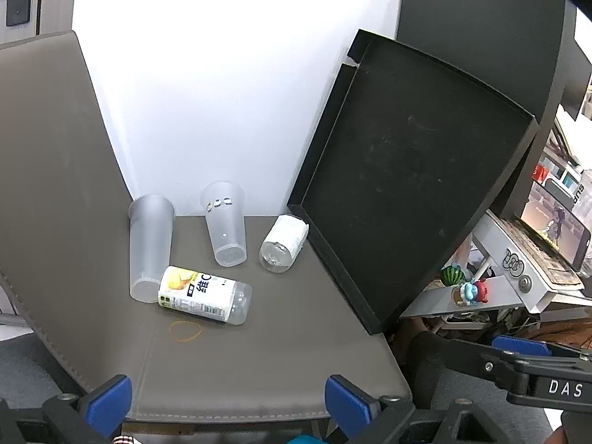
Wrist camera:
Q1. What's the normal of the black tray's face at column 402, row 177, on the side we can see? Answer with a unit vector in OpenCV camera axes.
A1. [-0.83, -0.04, -0.55]

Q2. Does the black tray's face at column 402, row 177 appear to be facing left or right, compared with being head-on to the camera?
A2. Left

